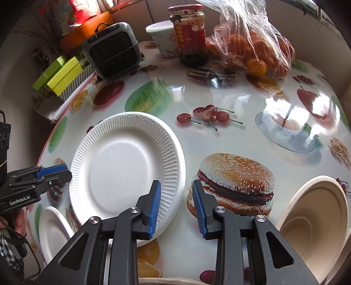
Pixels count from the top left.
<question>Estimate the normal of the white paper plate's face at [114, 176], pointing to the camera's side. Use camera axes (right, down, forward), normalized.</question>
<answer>[-0.18, -0.44, -0.88]</answer>
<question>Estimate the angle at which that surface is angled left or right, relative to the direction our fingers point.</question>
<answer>13 degrees left.</answer>
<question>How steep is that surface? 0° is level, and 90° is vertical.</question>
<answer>3 degrees.</answer>
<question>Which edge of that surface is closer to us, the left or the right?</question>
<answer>The right edge.</answer>
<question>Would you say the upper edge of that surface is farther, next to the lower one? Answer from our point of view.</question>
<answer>Yes.</answer>
